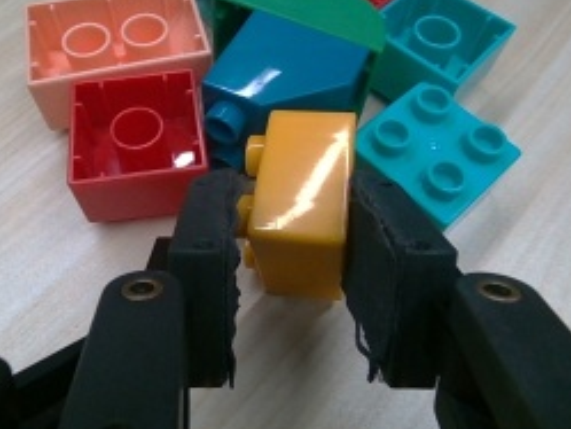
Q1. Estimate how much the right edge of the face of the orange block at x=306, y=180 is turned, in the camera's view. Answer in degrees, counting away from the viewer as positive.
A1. 4

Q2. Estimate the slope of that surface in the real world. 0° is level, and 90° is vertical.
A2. 11 degrees

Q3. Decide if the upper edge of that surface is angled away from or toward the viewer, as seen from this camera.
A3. away

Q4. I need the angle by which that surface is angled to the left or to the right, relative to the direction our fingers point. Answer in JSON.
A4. {"direction": "left", "degrees": 4}

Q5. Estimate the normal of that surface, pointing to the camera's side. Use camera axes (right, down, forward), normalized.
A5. [0.02, -0.30, -0.95]

